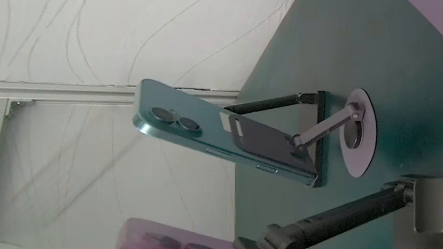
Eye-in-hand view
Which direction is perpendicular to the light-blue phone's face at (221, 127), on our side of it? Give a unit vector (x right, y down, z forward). (0.48, -0.78, -0.41)
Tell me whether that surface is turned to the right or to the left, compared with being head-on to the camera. right
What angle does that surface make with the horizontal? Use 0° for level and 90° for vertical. 67 degrees
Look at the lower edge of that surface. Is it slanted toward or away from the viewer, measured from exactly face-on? toward
